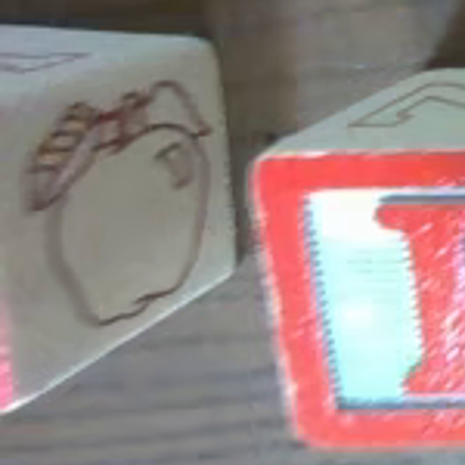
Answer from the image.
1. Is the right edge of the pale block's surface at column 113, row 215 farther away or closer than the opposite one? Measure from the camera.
Farther away.
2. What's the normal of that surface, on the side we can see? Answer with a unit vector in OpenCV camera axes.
[0.83, 0.08, -0.55]
